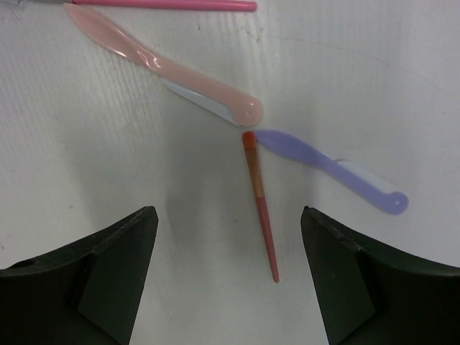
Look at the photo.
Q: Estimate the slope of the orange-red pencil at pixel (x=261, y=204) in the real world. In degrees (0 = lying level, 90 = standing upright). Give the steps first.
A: Ends: lower (x=277, y=282); upper (x=246, y=131)
Axis, upper to lower (right, down, forward): [0.22, 0.90, 0.37]
Up: [0.05, 0.37, -0.93]
Result: 0 deg
